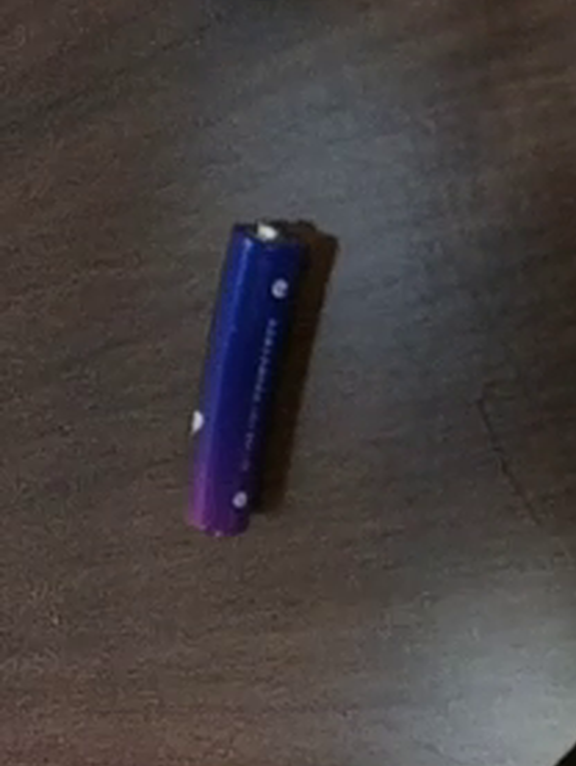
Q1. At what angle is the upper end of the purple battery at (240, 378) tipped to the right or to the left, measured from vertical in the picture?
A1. 10 degrees to the right.

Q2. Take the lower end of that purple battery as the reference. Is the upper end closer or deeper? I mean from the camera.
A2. Closer.

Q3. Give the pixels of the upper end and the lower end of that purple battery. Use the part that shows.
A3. (272, 222) and (218, 536)

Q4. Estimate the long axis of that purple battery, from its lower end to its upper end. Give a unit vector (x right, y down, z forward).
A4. (0.20, -0.92, -0.35)

